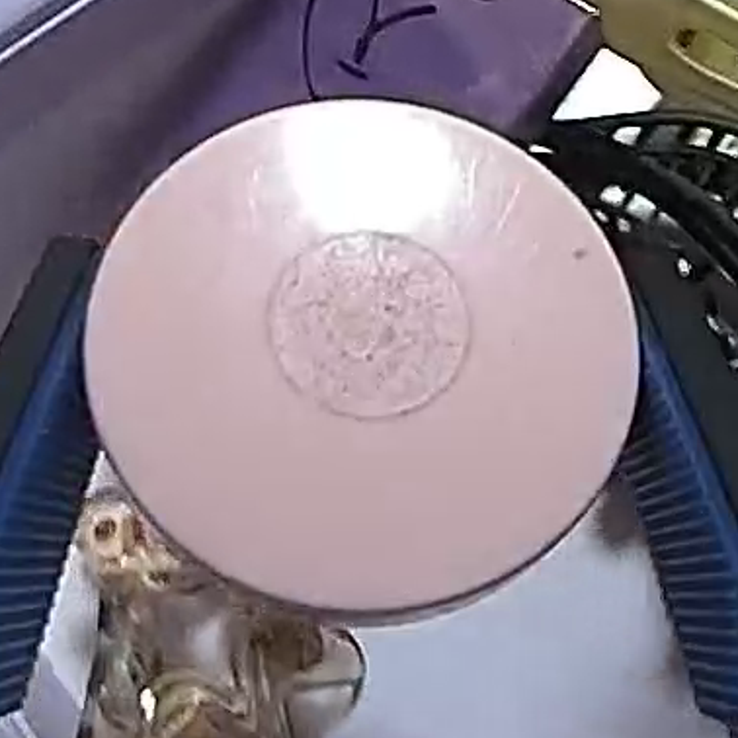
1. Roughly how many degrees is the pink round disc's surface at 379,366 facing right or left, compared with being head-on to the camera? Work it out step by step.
Normal (right, down, forward): [0.04, -0.30, -0.95]
Result: right by 3 deg
